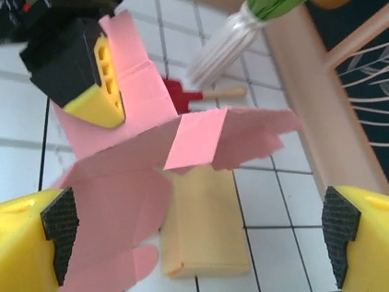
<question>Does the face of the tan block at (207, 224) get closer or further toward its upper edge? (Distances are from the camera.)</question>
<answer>Further</answer>
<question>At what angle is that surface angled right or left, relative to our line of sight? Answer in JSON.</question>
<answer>{"direction": "right", "degrees": 34}</answer>
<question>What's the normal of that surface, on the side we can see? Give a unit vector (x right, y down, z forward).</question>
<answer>[0.51, -0.45, -0.74]</answer>
